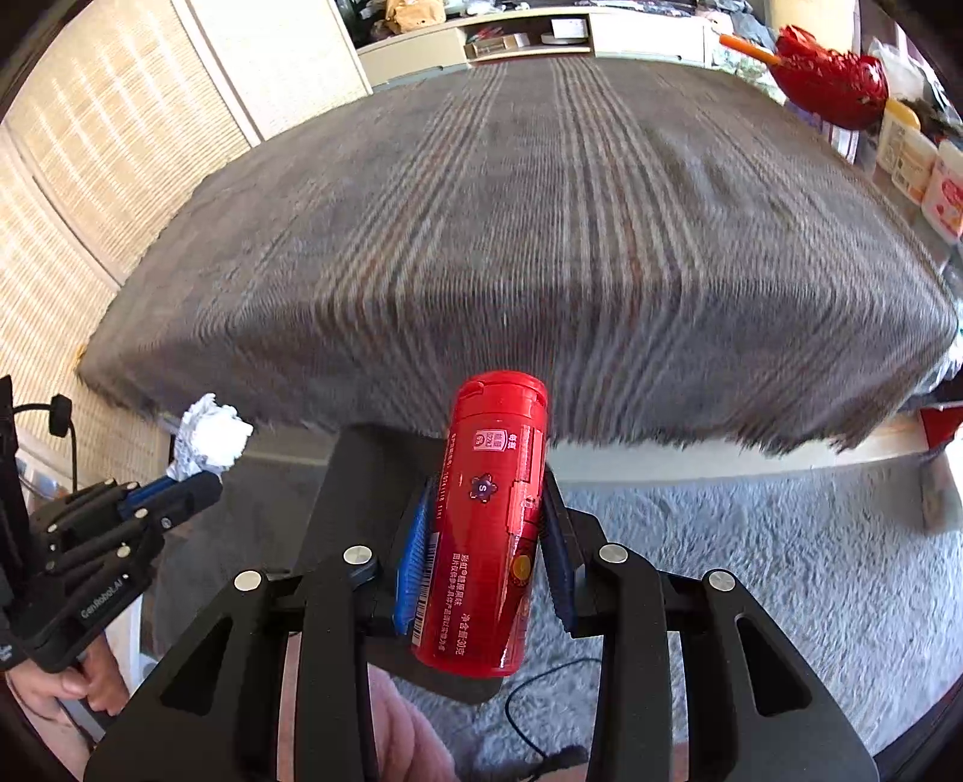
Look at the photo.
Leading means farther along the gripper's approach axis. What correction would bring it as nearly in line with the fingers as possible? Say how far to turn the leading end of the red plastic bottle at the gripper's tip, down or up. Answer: turn it 48 degrees down
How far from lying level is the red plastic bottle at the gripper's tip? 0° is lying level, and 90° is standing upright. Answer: 0 degrees
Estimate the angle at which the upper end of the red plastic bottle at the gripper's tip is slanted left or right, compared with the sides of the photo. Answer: 7 degrees right
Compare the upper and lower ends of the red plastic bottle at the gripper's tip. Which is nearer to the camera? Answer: lower
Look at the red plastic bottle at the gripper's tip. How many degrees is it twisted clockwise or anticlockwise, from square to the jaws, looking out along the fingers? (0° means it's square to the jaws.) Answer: 9 degrees clockwise
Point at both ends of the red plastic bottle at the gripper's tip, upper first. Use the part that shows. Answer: x=502, y=370 and x=464, y=675
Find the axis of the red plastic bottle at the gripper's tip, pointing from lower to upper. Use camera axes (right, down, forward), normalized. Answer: (0.12, -0.88, 0.46)
